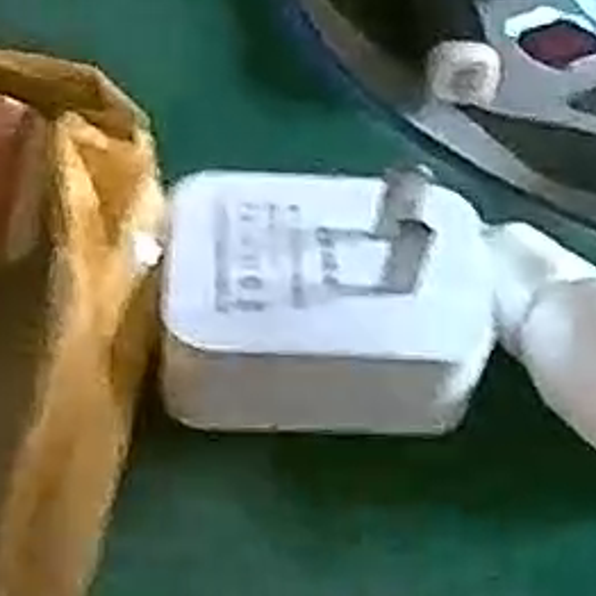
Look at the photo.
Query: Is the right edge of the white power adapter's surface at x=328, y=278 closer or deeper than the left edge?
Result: Deeper
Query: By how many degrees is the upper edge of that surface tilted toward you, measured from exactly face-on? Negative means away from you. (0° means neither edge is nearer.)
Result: -42
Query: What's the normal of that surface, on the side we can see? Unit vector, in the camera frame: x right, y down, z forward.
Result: [0.12, -0.65, -0.75]
